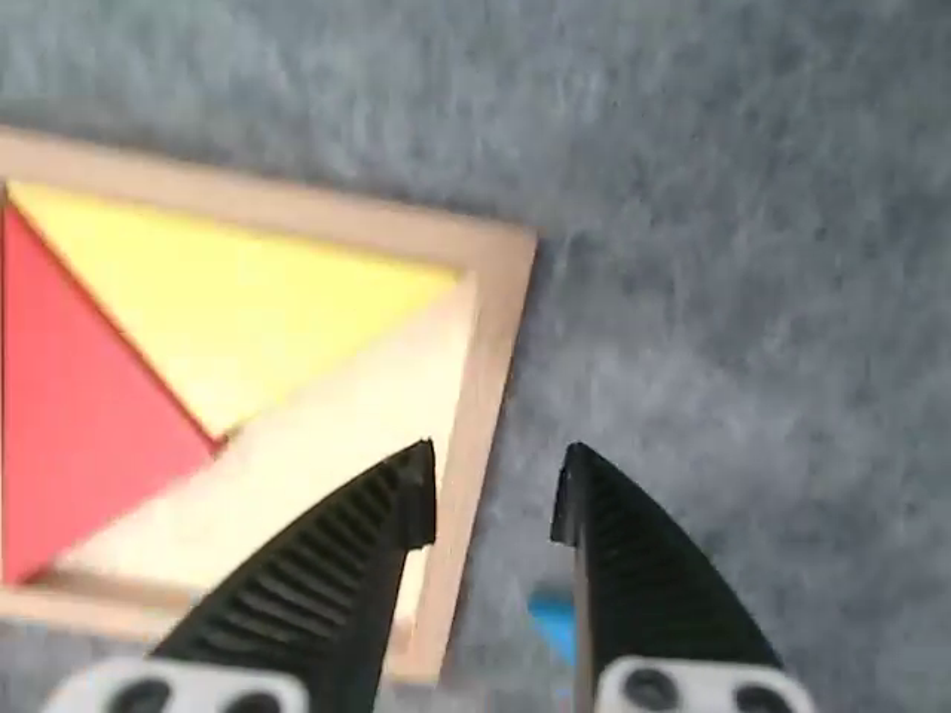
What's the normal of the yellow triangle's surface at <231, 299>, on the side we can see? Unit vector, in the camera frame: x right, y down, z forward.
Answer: [-0.03, 0.28, -0.96]
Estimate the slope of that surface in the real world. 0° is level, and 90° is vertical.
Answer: 1°
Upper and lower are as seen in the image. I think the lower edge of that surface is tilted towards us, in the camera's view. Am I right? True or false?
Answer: false
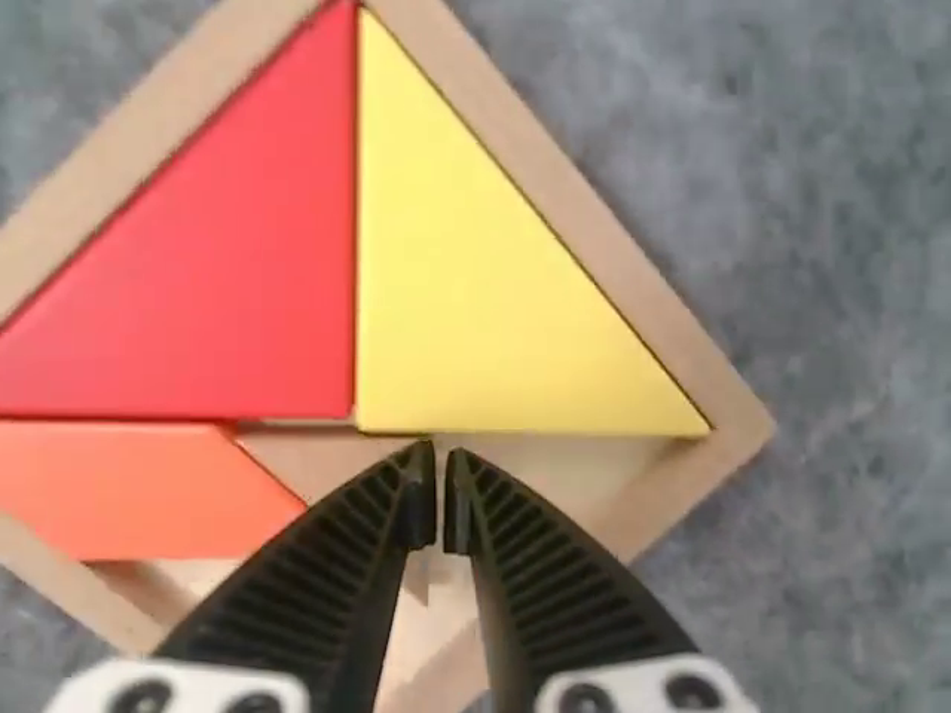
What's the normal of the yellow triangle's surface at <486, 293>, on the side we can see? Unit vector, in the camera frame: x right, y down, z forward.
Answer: [0.14, 0.21, -0.97]
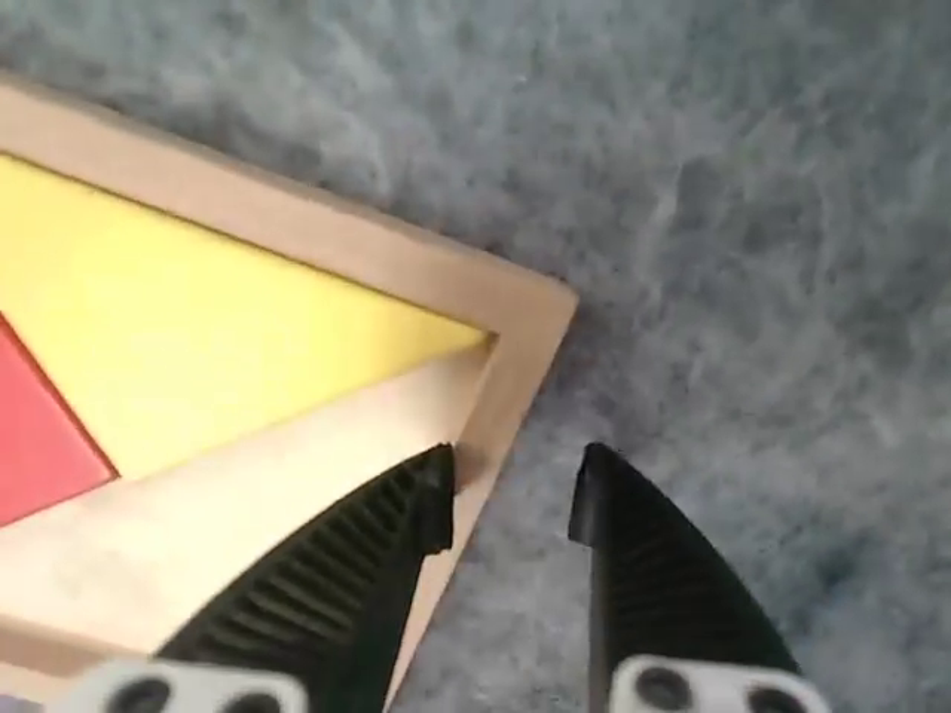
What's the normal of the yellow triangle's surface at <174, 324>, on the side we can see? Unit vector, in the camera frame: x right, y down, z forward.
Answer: [-0.03, 0.41, -0.91]
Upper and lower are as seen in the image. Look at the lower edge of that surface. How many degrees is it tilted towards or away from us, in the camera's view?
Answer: 24° away from us
